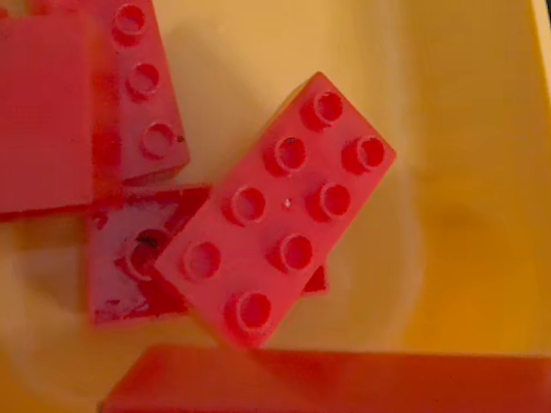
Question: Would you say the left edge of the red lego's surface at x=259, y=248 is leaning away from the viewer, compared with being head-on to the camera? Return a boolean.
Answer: false

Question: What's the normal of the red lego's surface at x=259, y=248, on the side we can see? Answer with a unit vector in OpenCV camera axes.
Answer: (0.24, -0.11, -0.97)

